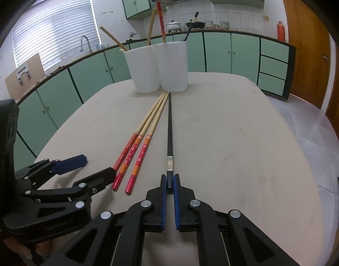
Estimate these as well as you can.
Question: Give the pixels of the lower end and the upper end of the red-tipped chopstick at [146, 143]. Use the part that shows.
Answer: [127, 194] and [168, 93]

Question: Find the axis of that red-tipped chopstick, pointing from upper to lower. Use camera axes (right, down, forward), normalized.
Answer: (-0.17, 0.65, -0.74)

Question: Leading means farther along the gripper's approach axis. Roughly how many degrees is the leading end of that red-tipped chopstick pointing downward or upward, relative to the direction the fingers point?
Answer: up by 31°

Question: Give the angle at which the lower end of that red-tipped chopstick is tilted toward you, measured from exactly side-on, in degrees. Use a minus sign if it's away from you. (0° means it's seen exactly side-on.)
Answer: 50

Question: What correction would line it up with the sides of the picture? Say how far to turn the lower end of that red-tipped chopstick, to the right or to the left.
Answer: turn it right by 22°

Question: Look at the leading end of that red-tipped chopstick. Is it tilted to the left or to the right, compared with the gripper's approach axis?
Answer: right

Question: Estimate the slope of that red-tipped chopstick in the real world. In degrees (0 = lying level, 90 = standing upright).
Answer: 0°

